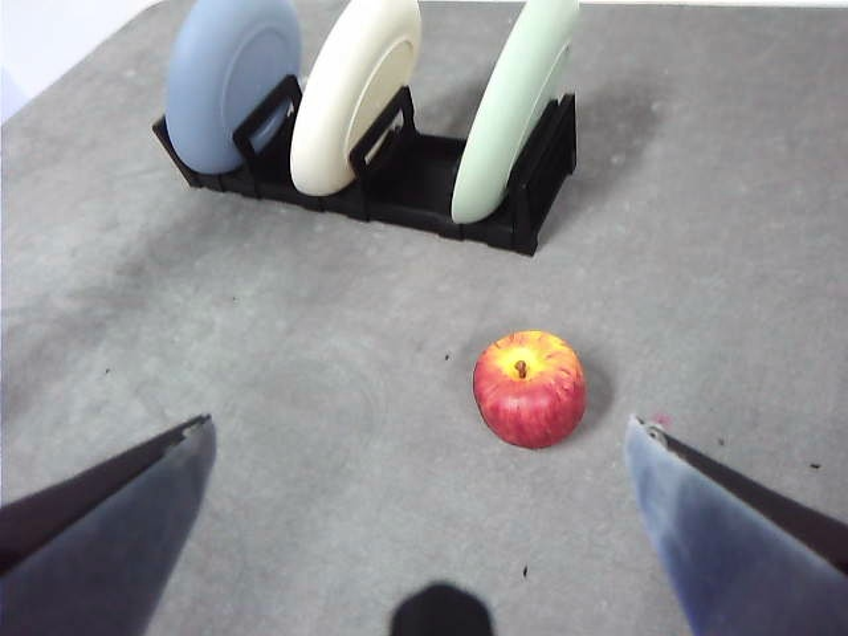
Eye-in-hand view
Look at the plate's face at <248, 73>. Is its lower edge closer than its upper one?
no
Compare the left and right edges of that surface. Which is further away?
right
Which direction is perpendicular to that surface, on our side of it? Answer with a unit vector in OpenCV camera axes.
[0.89, 0.45, -0.09]
